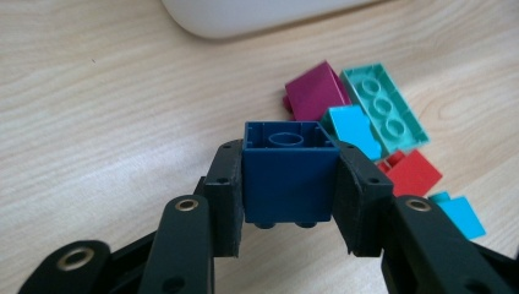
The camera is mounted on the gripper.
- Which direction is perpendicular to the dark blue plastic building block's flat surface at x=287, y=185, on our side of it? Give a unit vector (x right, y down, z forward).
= x=0.02, y=0.27, z=-0.96
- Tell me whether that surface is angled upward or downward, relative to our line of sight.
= down
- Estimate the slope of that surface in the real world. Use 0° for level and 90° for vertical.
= 41°
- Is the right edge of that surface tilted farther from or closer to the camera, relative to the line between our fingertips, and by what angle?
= 1° farther
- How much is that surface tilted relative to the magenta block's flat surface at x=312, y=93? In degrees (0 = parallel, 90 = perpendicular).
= 46°
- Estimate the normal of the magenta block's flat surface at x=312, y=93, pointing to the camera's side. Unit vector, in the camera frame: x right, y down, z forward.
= x=-0.56, y=-0.21, z=-0.80
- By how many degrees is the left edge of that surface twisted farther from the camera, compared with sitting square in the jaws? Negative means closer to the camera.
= 34
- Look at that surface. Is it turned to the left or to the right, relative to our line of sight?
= left
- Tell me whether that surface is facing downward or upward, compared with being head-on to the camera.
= up
